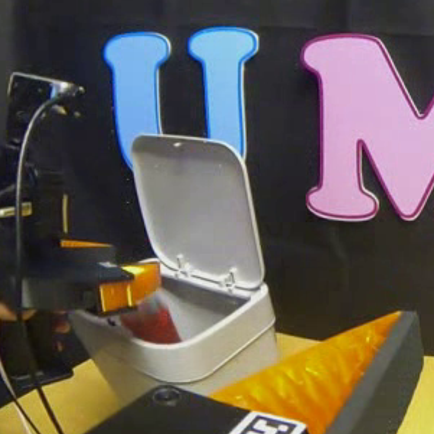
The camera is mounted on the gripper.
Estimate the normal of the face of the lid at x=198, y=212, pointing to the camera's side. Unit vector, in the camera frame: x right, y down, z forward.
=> x=-0.64, y=0.34, z=-0.69
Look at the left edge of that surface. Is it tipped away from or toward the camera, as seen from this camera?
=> away from the camera
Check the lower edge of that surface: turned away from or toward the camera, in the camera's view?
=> away from the camera
